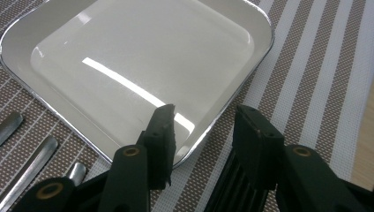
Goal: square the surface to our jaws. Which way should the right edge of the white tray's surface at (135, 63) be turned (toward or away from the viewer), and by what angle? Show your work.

Normal (right, down, forward): (0.05, -0.35, -0.93)
Line between the fingertips: (1.00, 0.01, 0.01)
Result: turn it 2 degrees toward the viewer

